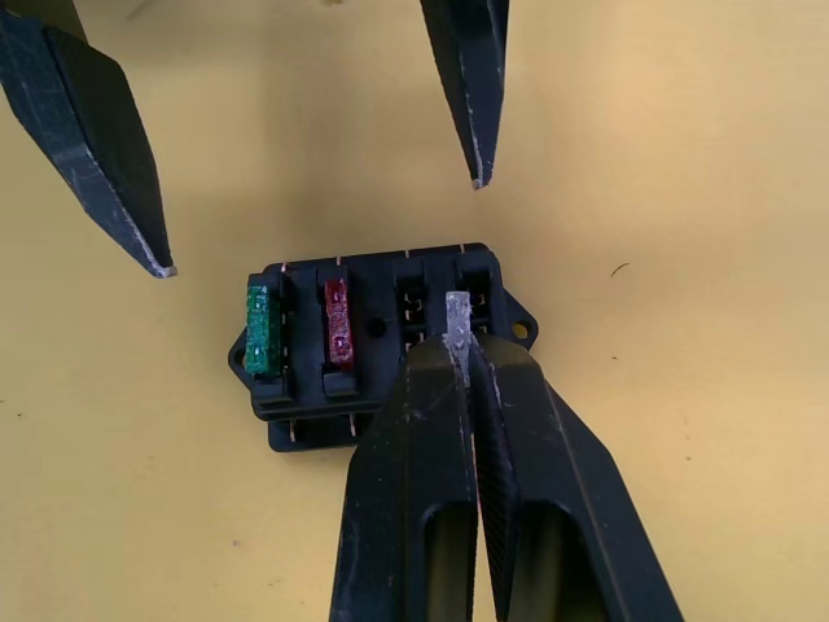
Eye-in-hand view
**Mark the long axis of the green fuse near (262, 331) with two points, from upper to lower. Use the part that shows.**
(263, 286) and (262, 376)

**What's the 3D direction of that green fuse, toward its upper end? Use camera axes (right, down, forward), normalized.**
x=-0.07, y=-0.96, z=0.27

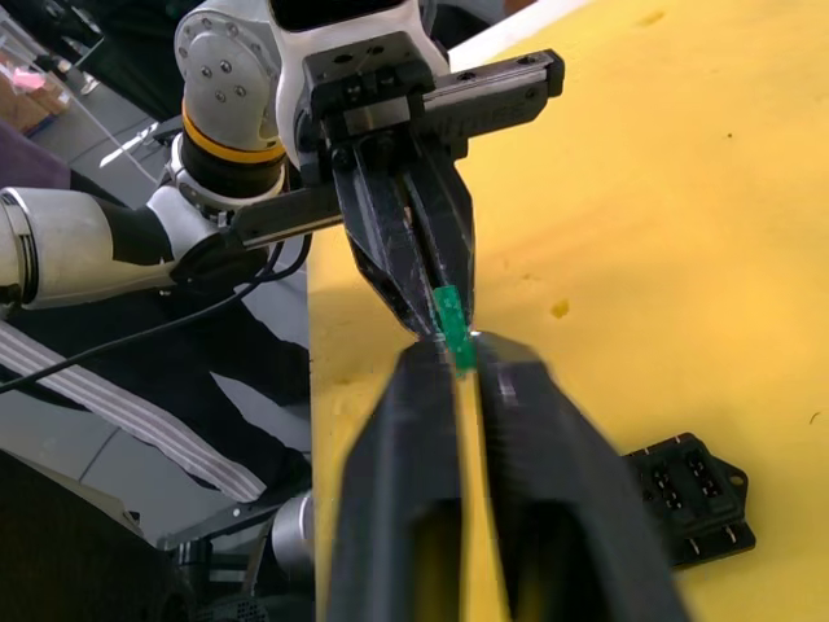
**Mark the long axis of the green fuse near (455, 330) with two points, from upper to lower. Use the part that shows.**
(443, 286) and (468, 374)

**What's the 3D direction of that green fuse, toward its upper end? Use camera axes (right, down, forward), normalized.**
x=-0.17, y=-0.73, z=0.66

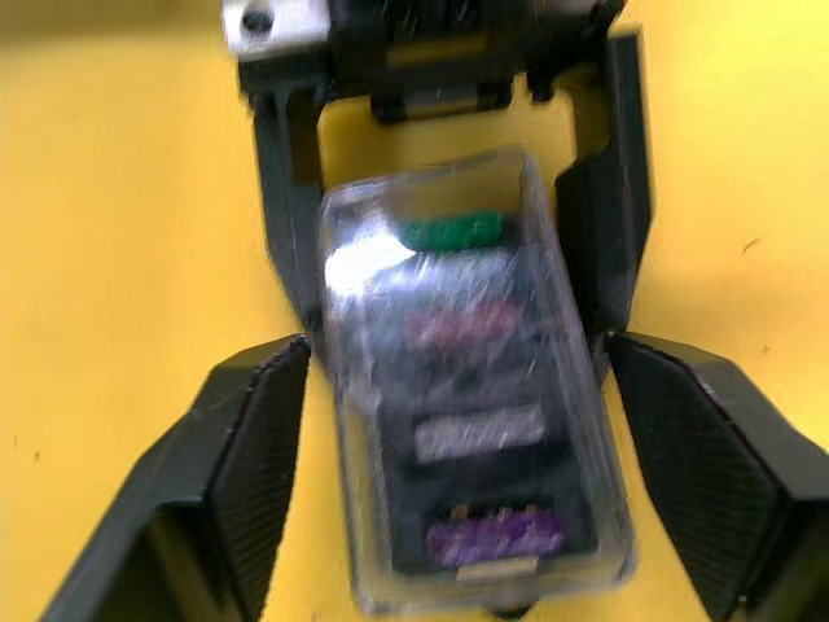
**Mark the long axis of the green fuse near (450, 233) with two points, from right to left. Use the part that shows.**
(502, 229) and (399, 238)

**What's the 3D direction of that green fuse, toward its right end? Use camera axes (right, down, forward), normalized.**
x=0.99, y=-0.07, z=-0.15

